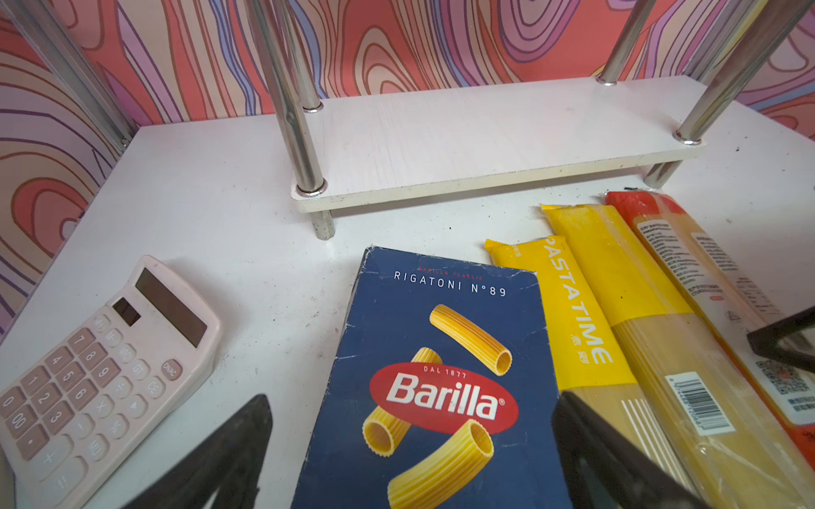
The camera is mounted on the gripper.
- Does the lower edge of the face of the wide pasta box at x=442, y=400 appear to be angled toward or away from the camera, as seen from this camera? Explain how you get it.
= Normal (right, down, forward): [0.05, -0.65, -0.76]
Result: Toward.
